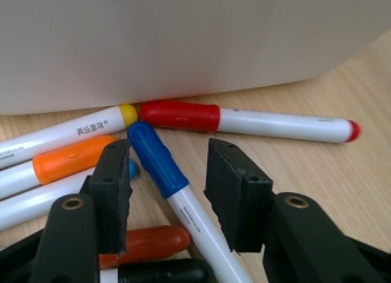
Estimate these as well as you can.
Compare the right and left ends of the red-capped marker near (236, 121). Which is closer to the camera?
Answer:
Left.
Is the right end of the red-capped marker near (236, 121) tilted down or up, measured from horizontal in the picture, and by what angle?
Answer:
Down by 6°.
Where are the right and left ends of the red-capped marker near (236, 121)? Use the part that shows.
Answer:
(359, 133) and (140, 111)
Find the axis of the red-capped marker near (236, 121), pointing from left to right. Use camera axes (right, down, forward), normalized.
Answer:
[0.96, 0.09, 0.25]
